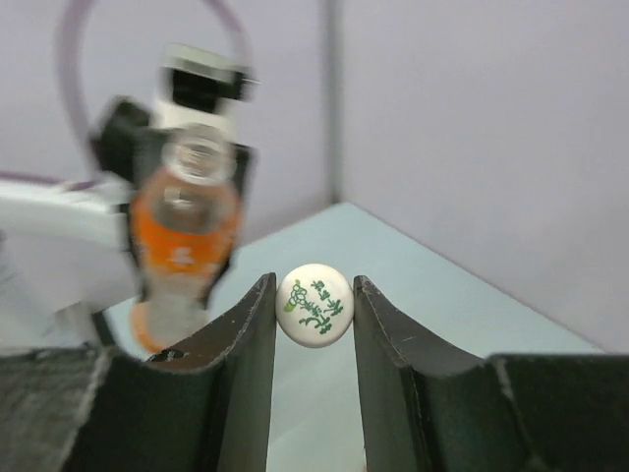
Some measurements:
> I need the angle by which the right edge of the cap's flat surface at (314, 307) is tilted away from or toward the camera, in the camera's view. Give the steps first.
Normal (right, down, forward): [0.03, -0.25, -0.97]
Result: 2° away from the camera
